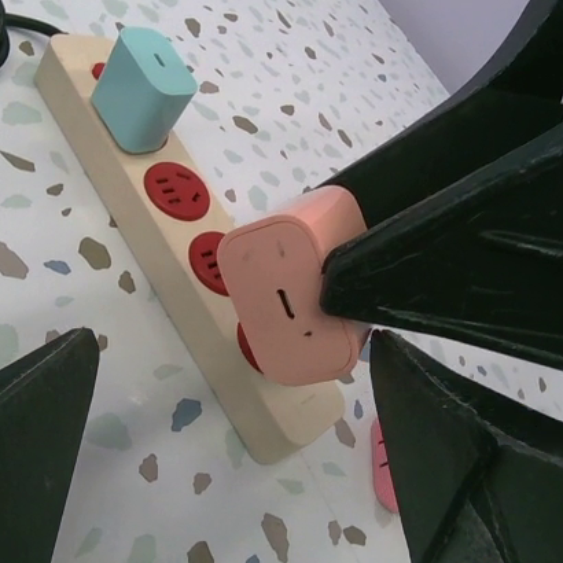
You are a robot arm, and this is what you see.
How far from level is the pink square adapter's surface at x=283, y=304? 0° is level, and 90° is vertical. 77 degrees
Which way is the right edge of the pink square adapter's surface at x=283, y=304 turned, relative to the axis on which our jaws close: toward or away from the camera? Toward
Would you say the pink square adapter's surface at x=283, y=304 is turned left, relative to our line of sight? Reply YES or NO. YES
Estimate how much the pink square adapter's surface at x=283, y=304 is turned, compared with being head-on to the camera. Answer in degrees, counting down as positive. 24
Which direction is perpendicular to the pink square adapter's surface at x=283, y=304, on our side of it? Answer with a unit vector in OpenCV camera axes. [-0.33, 0.35, -0.88]
